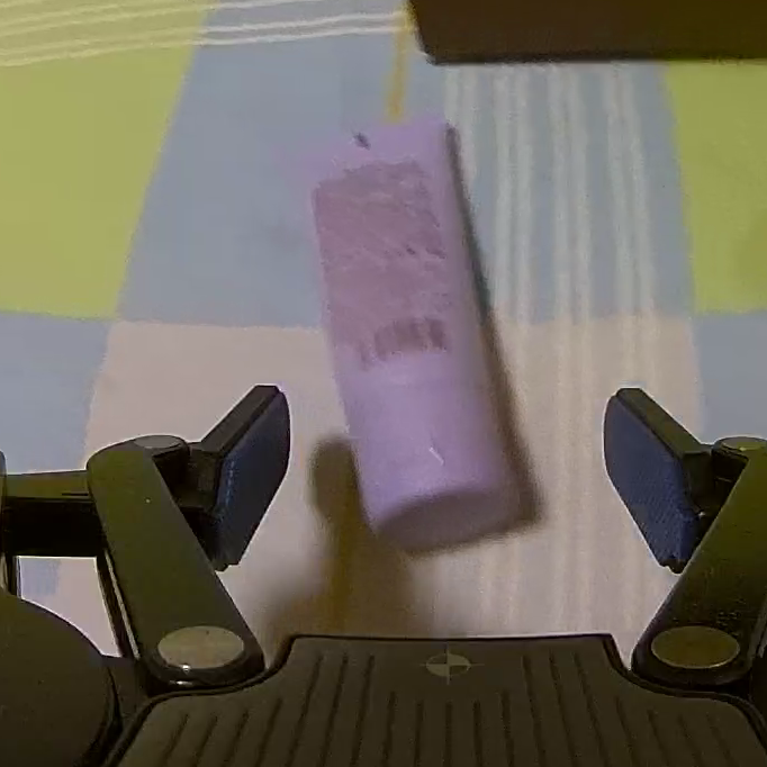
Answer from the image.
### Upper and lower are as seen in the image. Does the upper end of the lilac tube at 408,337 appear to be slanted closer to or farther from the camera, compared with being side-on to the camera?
Farther from the camera

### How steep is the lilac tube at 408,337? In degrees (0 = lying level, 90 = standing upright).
15 deg

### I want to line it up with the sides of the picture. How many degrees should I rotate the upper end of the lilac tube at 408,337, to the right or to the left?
Turn it 10 deg to the right

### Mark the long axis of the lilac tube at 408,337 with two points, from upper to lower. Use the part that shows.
373,128 and 445,545

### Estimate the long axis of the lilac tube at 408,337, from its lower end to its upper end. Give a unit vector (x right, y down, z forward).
[-0.11, -0.79, 0.60]

